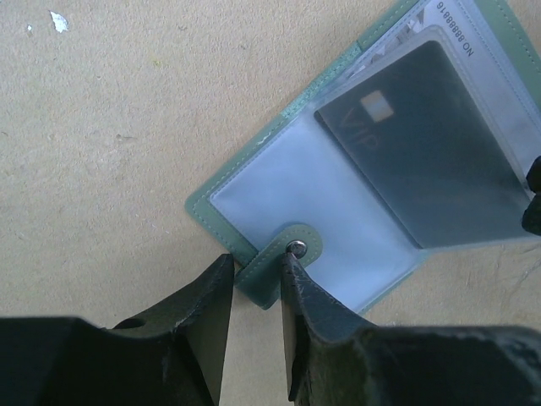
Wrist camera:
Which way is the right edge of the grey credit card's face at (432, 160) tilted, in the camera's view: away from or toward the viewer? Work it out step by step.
Normal (right, down, forward): x=-0.53, y=0.62, z=-0.58
Result: Toward
